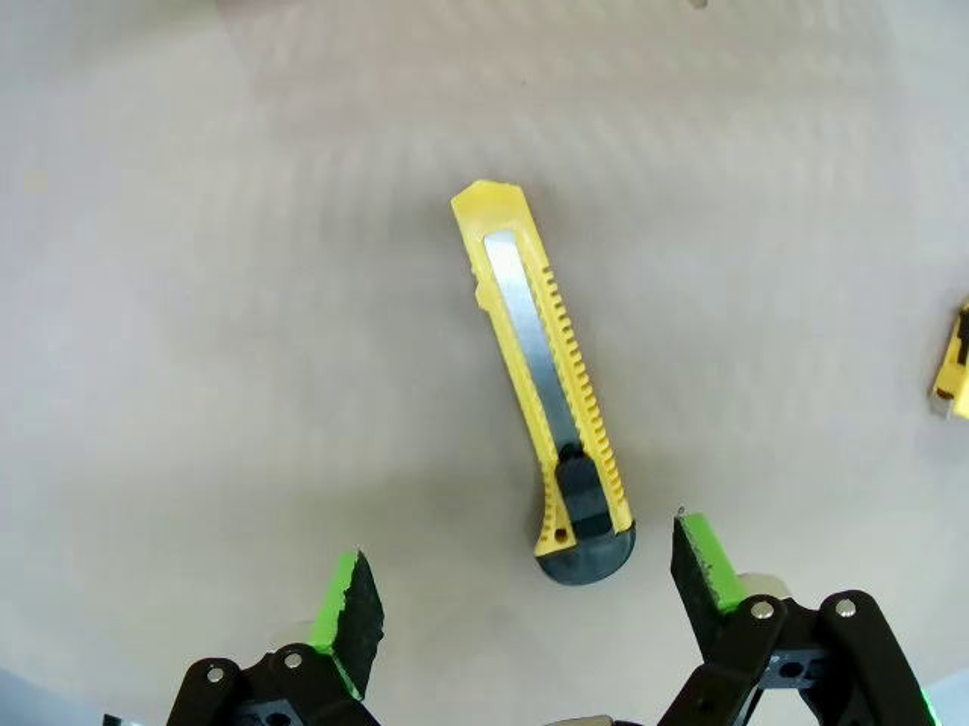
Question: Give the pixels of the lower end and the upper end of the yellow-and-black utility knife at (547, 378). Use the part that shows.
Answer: (608, 577) and (481, 180)

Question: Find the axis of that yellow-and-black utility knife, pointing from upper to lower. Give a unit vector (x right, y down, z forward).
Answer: (0.32, 0.93, 0.17)

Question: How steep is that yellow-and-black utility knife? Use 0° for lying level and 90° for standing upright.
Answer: 2 degrees.

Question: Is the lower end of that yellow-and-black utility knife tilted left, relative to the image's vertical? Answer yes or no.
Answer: No.

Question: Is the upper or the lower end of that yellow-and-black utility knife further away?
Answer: Lower.

